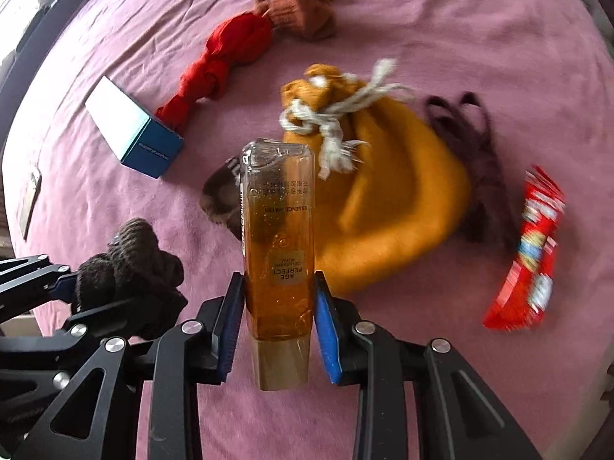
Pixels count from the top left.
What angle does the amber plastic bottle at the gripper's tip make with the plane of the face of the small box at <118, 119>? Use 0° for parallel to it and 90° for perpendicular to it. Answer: 16 degrees
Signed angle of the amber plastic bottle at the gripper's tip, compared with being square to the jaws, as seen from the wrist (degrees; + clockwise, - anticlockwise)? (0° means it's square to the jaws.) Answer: -1
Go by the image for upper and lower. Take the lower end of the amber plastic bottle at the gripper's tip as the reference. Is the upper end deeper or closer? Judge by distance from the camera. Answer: closer
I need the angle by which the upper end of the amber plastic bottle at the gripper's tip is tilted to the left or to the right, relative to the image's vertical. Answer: left by 1 degree
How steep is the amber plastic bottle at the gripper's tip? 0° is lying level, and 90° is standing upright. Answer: 15 degrees
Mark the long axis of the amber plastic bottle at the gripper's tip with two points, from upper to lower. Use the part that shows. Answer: <275, 140> and <280, 390>
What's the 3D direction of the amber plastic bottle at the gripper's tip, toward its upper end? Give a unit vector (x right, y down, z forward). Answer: [0.00, -0.98, -0.17]
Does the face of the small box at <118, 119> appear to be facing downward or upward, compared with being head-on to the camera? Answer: up
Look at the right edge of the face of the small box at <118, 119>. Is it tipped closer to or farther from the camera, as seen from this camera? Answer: closer
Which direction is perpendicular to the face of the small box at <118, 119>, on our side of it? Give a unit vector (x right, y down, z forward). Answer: [-0.24, -0.12, -0.96]
